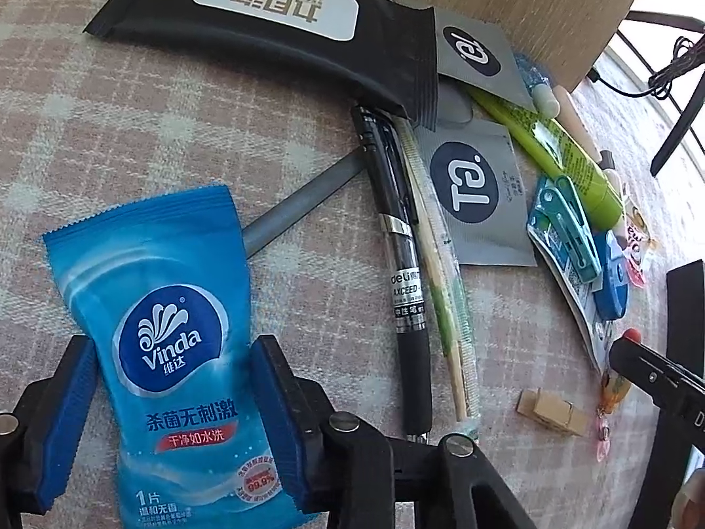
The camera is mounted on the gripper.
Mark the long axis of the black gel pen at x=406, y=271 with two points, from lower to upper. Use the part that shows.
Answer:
x=415, y=442 and x=368, y=102
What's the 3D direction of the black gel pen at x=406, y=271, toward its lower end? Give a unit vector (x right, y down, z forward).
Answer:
[0.14, 0.98, -0.12]
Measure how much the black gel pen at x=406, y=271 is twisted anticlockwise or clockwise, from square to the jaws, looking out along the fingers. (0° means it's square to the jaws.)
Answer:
4 degrees anticlockwise
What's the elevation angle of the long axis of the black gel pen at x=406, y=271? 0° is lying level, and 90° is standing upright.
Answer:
2 degrees
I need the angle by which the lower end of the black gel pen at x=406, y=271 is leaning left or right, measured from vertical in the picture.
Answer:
8 degrees right
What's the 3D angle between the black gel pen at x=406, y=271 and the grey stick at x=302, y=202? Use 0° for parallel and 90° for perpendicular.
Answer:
59 degrees
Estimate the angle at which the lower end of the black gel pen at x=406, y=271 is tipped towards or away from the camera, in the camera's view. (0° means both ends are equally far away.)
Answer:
6 degrees towards the camera
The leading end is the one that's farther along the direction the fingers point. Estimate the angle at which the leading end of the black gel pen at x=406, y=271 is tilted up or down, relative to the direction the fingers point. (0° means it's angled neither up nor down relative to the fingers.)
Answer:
62 degrees up
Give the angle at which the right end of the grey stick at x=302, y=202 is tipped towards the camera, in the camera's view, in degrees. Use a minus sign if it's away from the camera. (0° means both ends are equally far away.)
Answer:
-28
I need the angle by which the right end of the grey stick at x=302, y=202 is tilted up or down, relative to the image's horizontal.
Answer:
36 degrees up
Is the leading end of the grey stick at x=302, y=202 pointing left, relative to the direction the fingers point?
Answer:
No
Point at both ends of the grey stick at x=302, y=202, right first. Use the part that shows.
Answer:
x=363, y=156 and x=240, y=247
